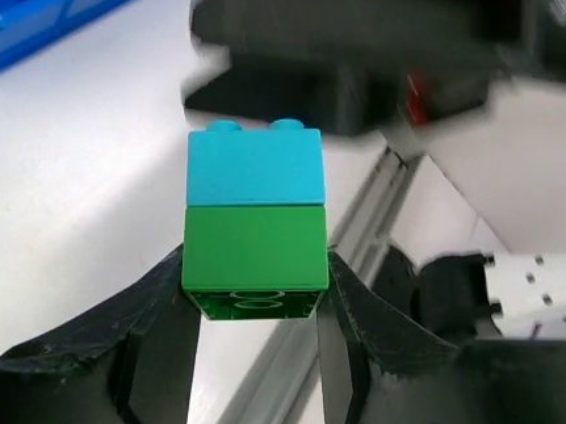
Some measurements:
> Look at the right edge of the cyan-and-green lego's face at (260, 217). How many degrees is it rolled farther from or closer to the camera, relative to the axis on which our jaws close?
1 deg farther
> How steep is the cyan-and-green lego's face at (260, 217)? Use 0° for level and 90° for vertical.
36 deg
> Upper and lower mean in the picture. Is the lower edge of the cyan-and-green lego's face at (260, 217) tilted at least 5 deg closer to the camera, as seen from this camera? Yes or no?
Yes
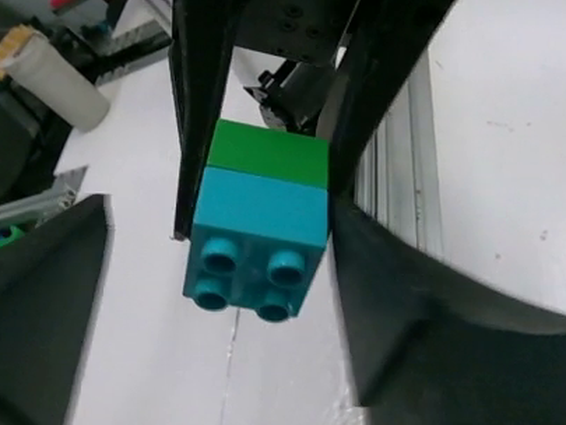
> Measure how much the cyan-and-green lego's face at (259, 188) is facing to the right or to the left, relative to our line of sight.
13 deg right
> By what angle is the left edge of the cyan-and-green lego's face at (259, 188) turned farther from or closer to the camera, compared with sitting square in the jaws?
8 deg closer
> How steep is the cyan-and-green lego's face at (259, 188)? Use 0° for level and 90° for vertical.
41 deg
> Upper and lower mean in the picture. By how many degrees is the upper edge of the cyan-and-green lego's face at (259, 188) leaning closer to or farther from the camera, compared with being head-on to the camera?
43 deg farther
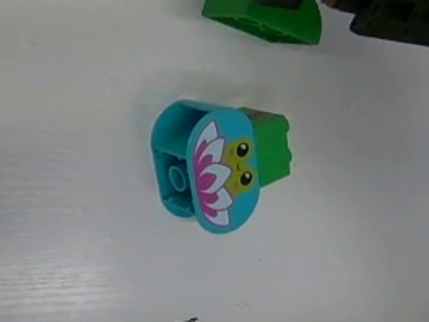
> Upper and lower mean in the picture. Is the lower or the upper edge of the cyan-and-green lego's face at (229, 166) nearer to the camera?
Upper
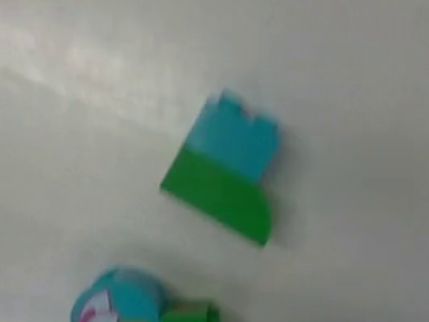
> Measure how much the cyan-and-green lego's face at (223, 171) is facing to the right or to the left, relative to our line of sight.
1 deg left
